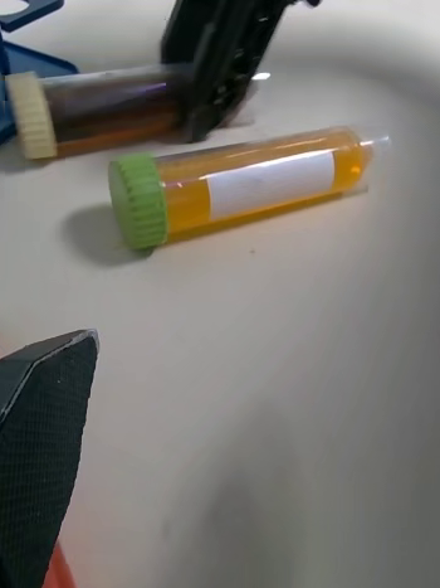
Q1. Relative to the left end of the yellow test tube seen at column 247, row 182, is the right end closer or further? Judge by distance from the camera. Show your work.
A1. Ends: right column 385, row 147; left column 115, row 215
Axis, left to right (right, down, forward): [0.89, -0.30, 0.34]
Result: further

